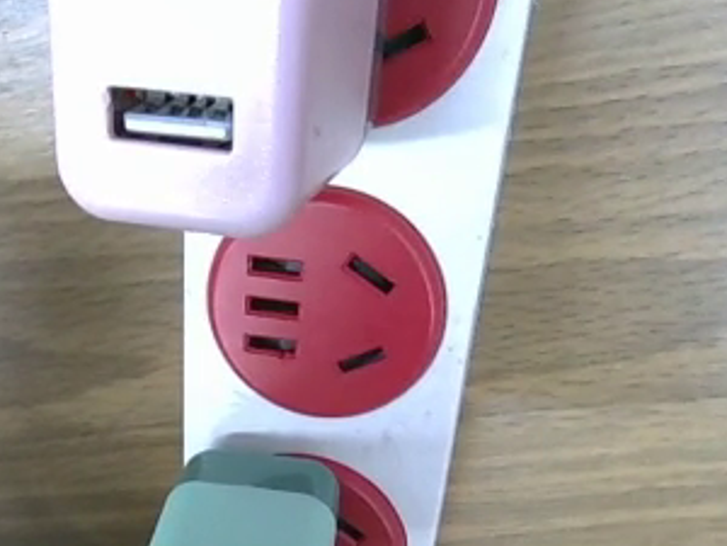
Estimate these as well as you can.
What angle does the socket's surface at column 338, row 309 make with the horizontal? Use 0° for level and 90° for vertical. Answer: 4°
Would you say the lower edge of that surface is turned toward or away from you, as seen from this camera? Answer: away
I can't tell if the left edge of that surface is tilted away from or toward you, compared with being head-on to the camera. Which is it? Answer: away
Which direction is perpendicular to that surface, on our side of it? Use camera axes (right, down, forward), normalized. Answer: x=-0.14, y=0.36, z=-0.92
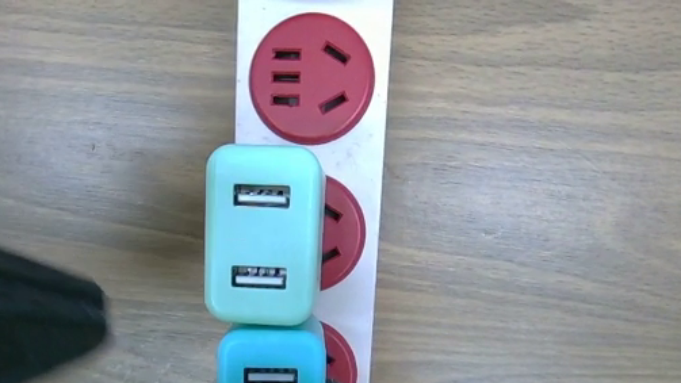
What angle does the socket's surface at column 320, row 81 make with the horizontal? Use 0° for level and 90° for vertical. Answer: 2°
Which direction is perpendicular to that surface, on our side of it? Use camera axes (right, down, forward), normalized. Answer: x=-0.01, y=-0.03, z=-1.00
